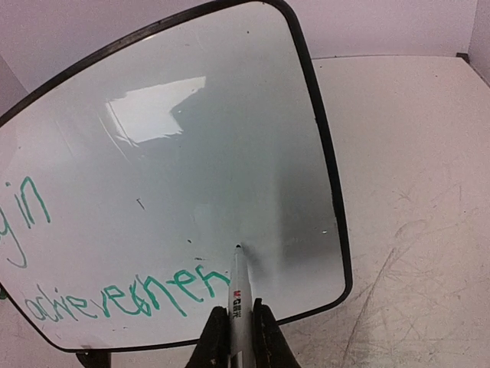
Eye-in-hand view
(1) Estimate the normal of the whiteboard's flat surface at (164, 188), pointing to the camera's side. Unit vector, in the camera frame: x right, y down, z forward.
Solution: (0.06, 0.33, -0.94)
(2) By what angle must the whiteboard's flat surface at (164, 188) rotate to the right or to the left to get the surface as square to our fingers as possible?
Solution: turn it left by 2°
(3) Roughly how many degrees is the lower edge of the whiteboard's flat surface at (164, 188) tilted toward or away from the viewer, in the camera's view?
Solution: away by 21°
